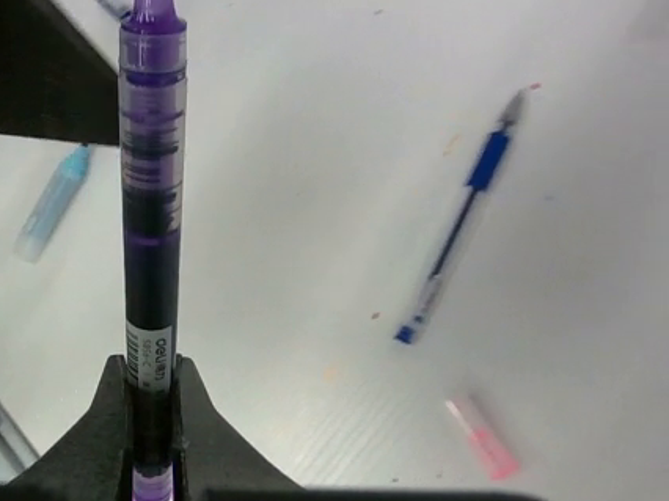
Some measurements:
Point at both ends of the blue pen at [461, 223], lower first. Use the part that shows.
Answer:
[406, 344] and [520, 89]
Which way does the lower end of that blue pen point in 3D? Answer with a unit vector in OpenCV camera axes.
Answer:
[-0.39, 0.92, -0.10]
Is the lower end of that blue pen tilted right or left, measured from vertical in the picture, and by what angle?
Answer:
24° left
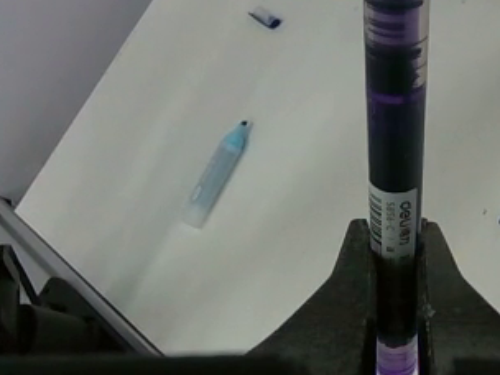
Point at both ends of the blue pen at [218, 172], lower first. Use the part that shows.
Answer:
[189, 224] and [246, 121]
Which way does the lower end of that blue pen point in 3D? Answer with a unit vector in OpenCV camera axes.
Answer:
[-0.47, 0.88, 0.00]
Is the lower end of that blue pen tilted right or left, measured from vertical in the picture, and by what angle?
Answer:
29° left
